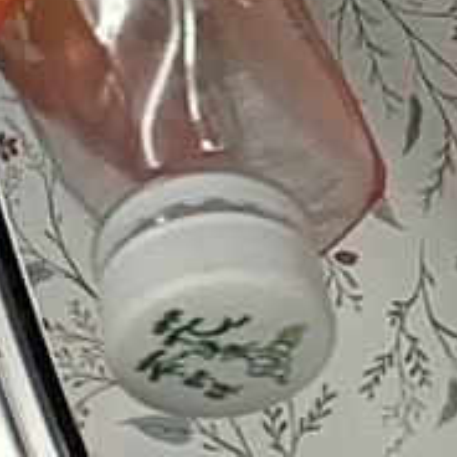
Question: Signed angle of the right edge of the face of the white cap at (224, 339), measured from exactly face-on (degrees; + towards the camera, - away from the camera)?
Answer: -8

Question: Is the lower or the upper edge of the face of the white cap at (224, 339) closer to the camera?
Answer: upper

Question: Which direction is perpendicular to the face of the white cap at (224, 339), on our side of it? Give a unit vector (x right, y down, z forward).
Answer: [0.08, 0.69, -0.72]

